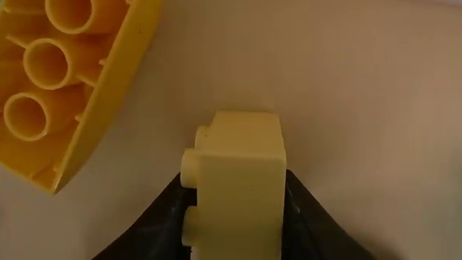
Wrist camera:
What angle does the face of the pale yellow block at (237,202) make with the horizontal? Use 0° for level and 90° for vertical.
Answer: 4 degrees.
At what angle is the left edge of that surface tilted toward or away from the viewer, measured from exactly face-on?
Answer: Away from the viewer by 3 degrees.
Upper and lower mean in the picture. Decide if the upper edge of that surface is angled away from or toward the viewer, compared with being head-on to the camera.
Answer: Toward the viewer.
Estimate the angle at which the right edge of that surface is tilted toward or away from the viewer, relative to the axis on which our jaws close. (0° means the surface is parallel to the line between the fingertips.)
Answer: Toward the viewer by 3 degrees.
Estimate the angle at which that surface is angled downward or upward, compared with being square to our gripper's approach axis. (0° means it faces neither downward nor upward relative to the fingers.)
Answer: Upward by 17 degrees.
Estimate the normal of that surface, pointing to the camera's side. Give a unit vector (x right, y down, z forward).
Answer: [-0.06, 0.33, -0.94]
